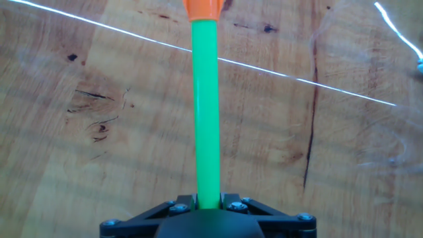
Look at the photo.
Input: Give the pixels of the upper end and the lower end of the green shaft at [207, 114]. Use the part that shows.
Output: [203, 20] and [210, 208]
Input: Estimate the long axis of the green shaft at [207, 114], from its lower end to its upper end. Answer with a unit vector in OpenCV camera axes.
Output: x=-0.03, y=-0.99, z=-0.10
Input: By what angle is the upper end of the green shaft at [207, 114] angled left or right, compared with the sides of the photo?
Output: left by 2 degrees
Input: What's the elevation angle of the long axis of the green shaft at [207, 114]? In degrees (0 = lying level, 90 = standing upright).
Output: 18 degrees
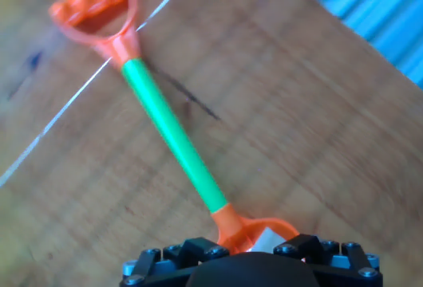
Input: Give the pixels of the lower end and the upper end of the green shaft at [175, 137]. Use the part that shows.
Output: [220, 208] and [128, 61]
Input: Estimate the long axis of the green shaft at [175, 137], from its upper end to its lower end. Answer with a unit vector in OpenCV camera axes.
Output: x=0.52, y=0.85, z=-0.09
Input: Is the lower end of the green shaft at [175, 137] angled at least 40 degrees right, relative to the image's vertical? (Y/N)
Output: N
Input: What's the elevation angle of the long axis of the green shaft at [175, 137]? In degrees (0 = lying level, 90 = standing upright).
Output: 1 degree
